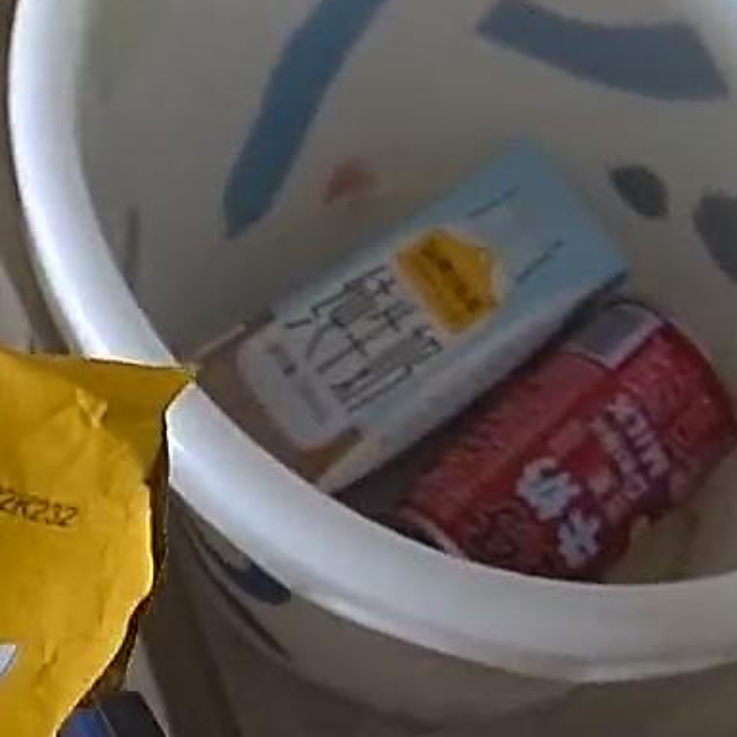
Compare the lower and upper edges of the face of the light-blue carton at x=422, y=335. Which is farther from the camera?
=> upper
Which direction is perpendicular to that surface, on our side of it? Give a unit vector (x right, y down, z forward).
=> (0.06, -0.38, -0.92)
